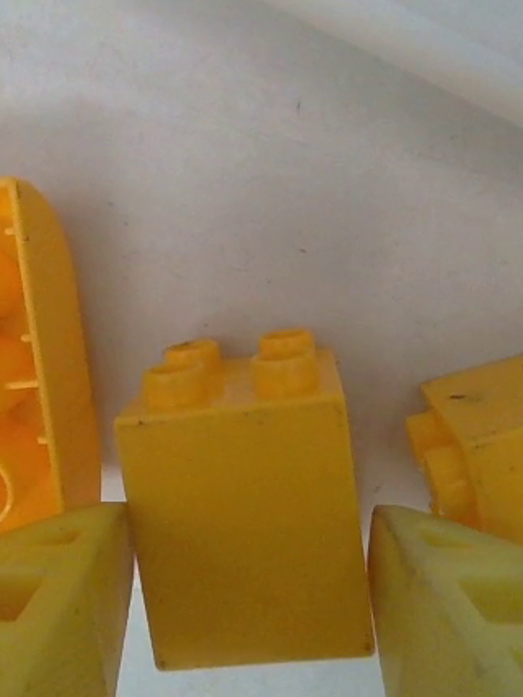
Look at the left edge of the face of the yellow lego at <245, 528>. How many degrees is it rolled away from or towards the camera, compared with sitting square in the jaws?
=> 4 degrees away from the camera
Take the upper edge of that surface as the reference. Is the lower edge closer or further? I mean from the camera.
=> further
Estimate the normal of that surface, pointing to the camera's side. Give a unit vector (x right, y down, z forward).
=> x=-0.06, y=0.19, z=-0.98
